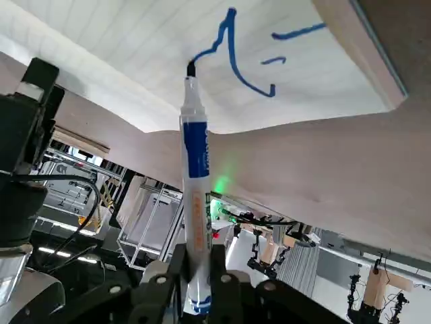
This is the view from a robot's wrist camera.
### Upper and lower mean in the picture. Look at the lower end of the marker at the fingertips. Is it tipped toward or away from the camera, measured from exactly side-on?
away

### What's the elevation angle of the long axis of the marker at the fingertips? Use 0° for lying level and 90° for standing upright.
60 degrees

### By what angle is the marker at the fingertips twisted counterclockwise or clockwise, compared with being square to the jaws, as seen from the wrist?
counterclockwise by 1 degree

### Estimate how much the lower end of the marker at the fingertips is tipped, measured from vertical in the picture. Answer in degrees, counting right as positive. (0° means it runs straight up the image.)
3

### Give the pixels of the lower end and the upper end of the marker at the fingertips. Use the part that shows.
(x=202, y=313) and (x=190, y=61)

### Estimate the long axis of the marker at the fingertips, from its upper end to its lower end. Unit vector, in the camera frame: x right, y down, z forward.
[0.03, 0.99, 0.17]

